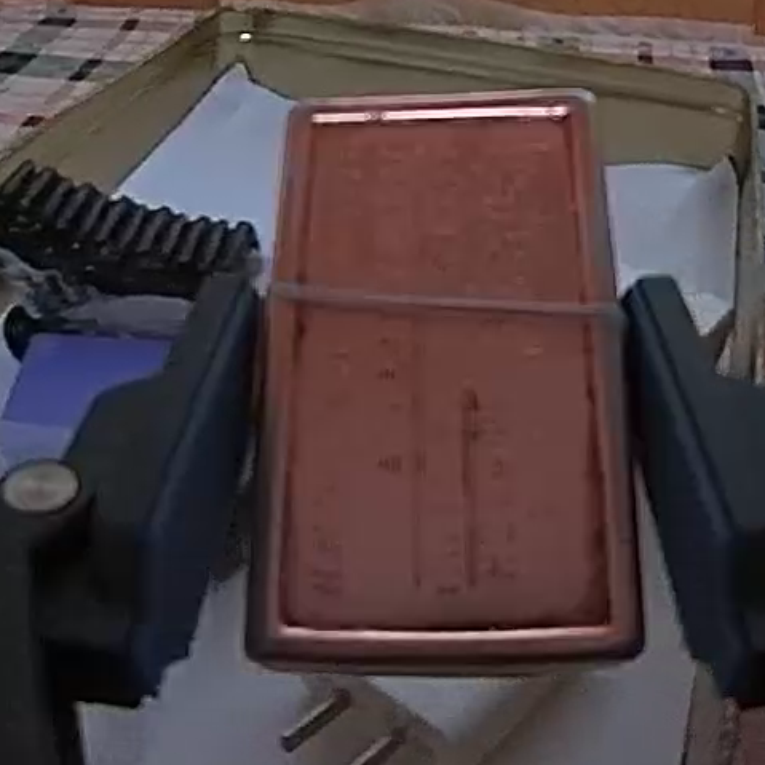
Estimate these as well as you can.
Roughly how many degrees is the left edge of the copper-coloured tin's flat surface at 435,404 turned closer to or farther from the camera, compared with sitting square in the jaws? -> 2° farther
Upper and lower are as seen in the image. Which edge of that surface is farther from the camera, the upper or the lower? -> upper
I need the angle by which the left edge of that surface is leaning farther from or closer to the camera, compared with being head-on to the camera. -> 2° farther
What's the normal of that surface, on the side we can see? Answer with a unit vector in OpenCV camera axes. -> (-0.07, -0.37, -0.93)
